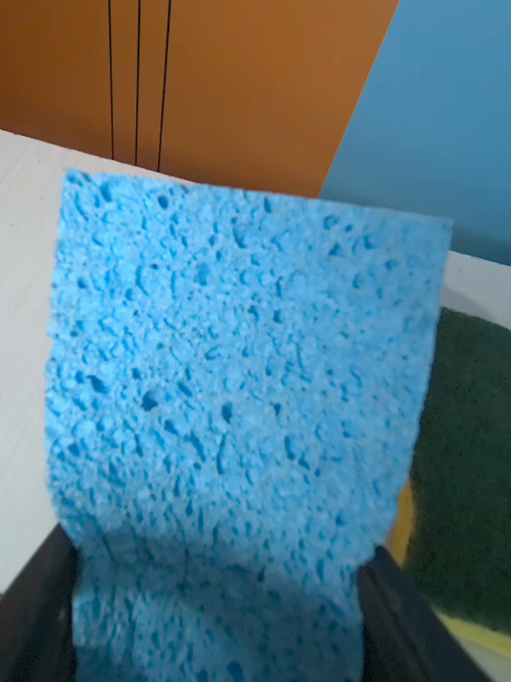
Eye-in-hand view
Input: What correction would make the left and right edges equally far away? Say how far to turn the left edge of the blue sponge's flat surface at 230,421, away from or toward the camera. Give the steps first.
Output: Normal (right, down, forward): x=-0.02, y=0.09, z=-1.00
Result: Turn it 5 degrees toward the camera
